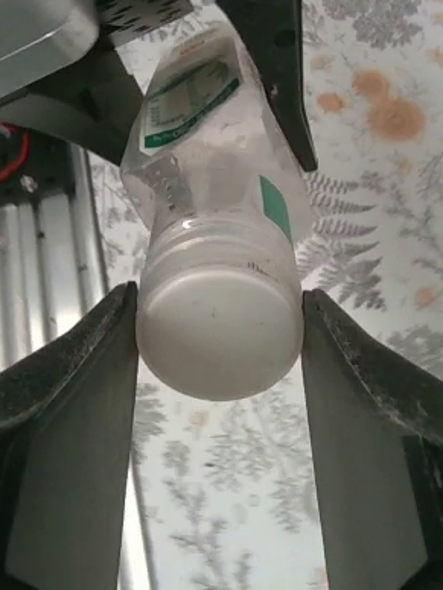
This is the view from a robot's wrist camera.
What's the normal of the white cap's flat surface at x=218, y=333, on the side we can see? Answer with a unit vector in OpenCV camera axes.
[0.00, 0.53, -0.85]
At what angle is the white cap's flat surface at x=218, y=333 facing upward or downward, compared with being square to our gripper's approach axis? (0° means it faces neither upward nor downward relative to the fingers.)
25° up
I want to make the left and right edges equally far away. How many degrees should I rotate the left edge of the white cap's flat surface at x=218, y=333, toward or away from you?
0°
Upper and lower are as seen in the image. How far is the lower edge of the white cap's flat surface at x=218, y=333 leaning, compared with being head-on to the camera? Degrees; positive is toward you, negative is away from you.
-35
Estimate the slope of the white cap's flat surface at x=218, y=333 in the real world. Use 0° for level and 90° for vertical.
53°
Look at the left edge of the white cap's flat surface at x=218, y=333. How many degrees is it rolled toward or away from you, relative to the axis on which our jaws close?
1° toward
